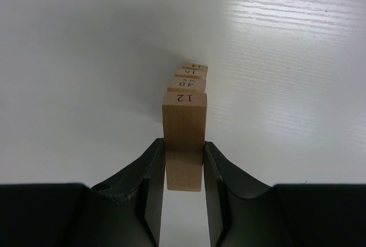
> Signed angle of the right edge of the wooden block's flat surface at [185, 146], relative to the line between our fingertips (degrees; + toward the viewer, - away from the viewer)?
4
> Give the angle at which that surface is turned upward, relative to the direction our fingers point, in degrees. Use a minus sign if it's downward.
17
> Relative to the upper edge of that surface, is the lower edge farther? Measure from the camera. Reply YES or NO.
YES
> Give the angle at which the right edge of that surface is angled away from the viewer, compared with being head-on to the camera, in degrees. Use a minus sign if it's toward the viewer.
-5
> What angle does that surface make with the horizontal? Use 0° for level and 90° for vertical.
4°
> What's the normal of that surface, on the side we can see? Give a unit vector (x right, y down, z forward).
x=-0.07, y=0.56, z=-0.82
